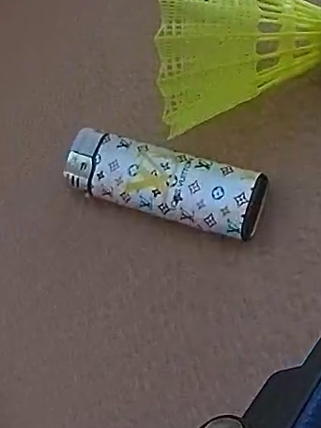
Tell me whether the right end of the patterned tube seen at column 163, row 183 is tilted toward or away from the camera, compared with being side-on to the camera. toward
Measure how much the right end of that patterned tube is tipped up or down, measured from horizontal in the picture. down by 18°
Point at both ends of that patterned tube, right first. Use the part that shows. column 261, row 213 and column 68, row 150
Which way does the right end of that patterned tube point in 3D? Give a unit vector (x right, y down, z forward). [0.81, 0.25, -0.53]
